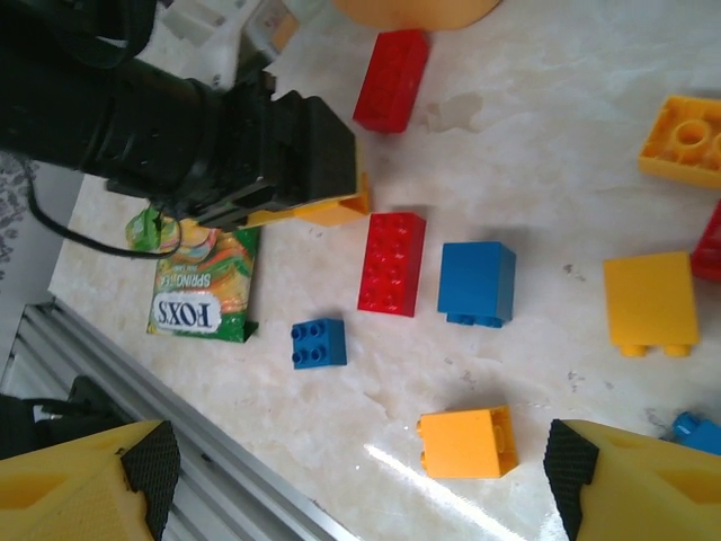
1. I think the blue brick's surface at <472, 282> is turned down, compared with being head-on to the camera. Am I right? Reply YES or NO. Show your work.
Normal (right, down, forward): [-0.56, -0.17, -0.81]
Result: NO
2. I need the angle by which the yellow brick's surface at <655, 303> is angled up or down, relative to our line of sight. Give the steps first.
Normal (right, down, forward): [-0.57, -0.17, -0.81]
Result: 6° up
